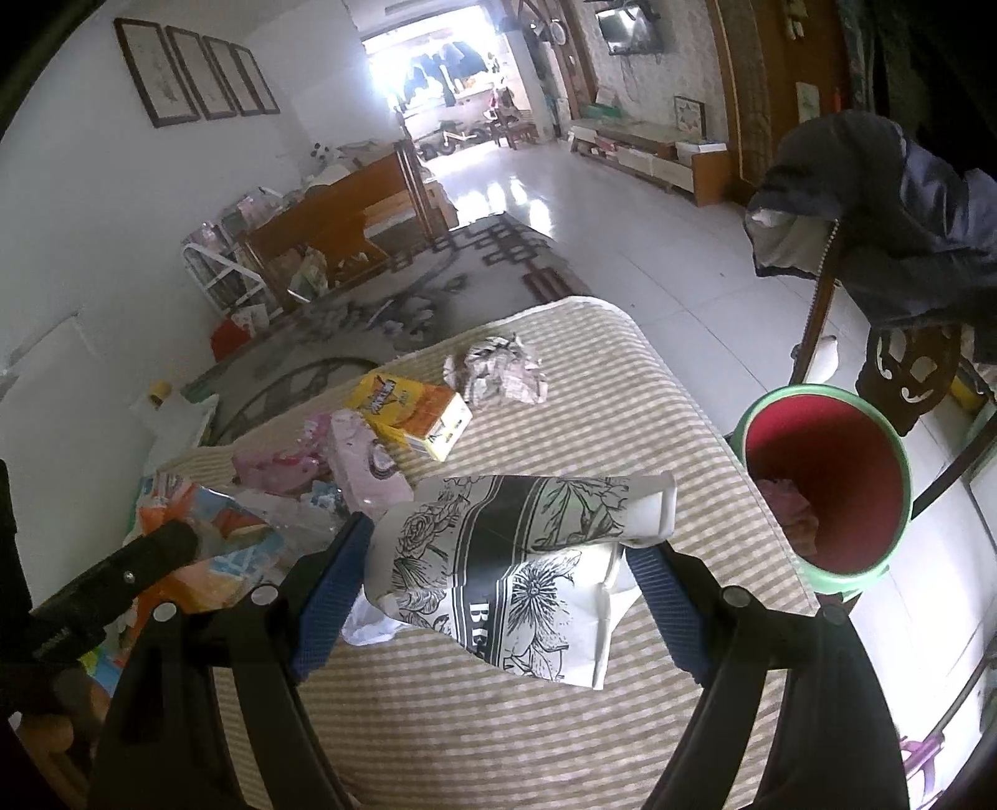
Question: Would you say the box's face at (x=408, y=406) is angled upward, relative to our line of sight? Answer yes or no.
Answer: Yes

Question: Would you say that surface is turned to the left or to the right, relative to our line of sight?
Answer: Left

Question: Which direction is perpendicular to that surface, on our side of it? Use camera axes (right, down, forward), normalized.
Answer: x=-0.33, y=-0.63, z=-0.70

